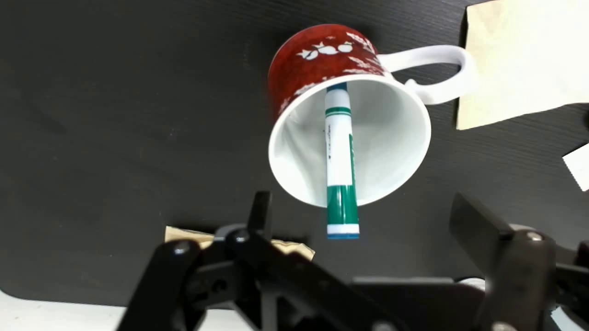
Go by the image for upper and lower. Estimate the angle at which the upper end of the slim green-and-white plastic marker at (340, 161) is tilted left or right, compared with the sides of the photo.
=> 2 degrees left
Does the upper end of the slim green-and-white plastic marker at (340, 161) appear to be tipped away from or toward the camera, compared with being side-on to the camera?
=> Away
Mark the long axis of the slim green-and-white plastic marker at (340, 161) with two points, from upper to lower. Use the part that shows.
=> (337, 83) and (343, 239)
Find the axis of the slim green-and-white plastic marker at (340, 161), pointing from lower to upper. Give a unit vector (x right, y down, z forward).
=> (0.00, -0.96, 0.28)
